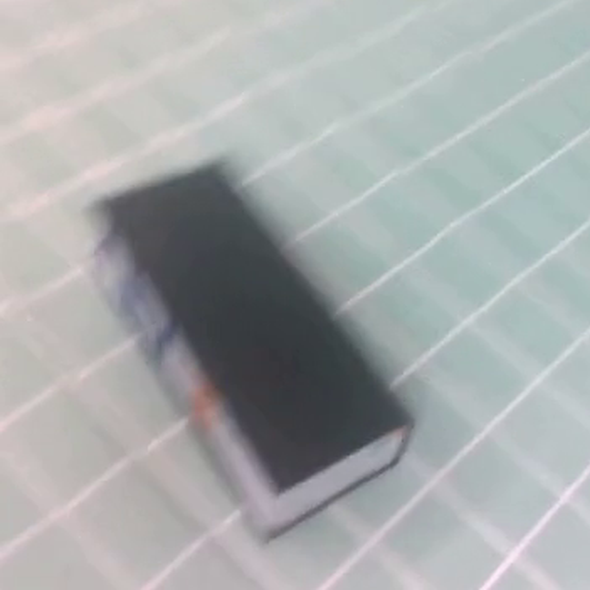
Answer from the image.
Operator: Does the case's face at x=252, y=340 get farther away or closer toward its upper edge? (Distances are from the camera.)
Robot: farther away
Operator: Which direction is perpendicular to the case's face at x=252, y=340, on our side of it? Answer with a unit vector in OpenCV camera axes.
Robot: [0.07, -0.60, -0.80]
